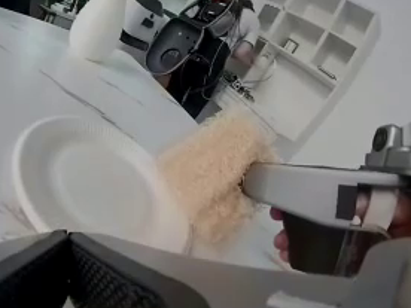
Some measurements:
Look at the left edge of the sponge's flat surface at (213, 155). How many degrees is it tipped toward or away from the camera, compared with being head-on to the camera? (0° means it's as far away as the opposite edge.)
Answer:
away from the camera by 5°
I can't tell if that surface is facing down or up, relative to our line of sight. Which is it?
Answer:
up
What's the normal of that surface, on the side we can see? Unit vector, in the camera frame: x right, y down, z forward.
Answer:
x=-0.11, y=-0.21, z=-0.97
